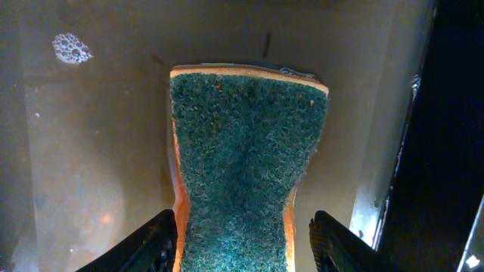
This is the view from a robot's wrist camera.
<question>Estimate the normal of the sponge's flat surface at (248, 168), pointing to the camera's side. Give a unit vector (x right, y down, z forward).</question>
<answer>[0.06, 0.18, -0.98]</answer>
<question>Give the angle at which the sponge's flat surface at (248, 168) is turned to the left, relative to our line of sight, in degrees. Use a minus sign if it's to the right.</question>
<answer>-5</answer>
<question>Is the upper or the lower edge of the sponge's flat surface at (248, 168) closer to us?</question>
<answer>upper</answer>
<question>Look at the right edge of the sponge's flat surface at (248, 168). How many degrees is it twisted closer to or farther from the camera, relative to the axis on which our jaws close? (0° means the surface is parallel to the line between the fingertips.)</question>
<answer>farther by 4 deg</answer>
